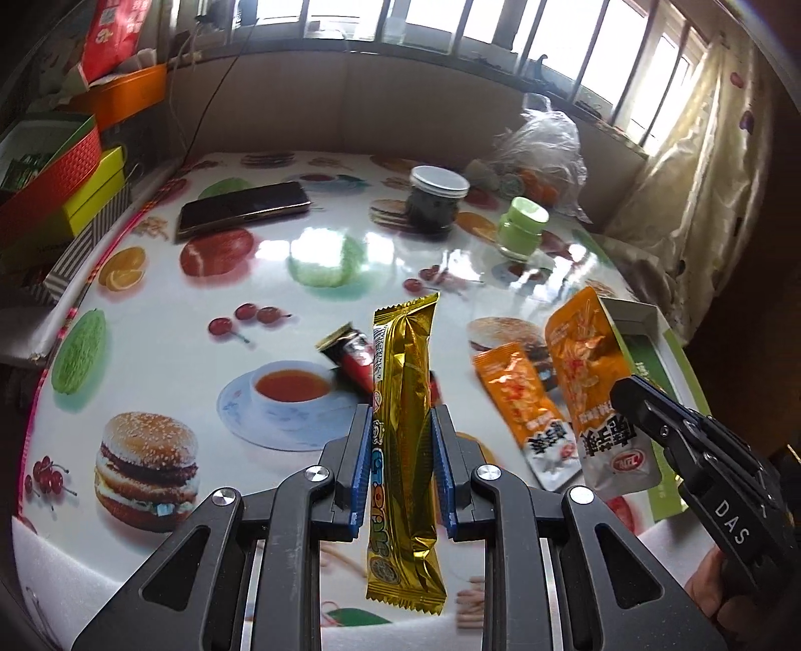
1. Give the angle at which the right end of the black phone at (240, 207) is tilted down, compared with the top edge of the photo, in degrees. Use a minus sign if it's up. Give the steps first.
Ends: right (309, 193); left (173, 227)
Result: -14
